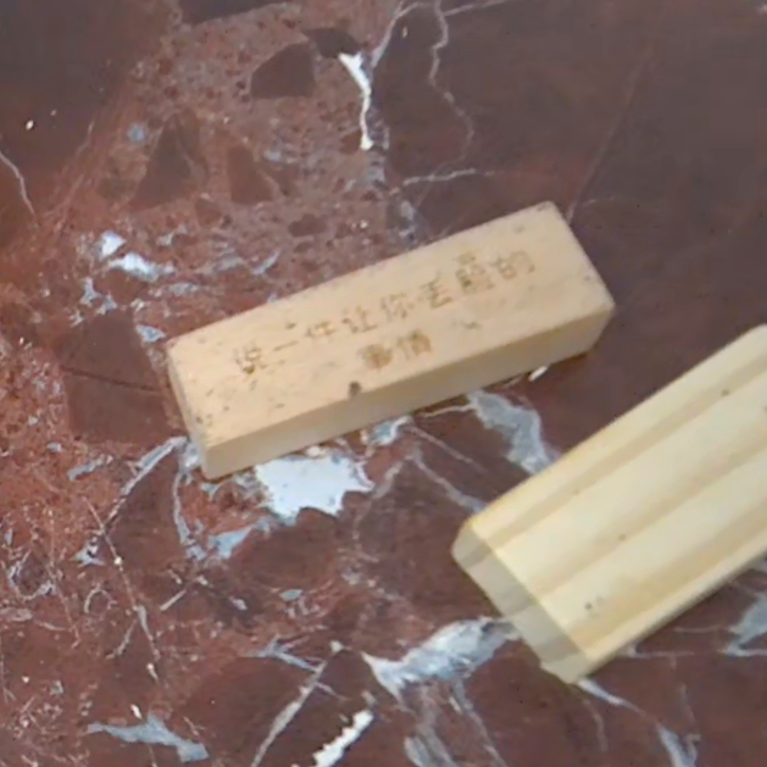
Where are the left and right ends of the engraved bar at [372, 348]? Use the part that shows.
[180, 420] and [602, 262]
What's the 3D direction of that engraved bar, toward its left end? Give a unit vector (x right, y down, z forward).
x=-0.90, y=0.31, z=-0.31
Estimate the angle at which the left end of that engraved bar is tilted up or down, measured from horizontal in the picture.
down by 21°
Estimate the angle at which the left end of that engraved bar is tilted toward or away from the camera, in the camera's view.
toward the camera by 18°
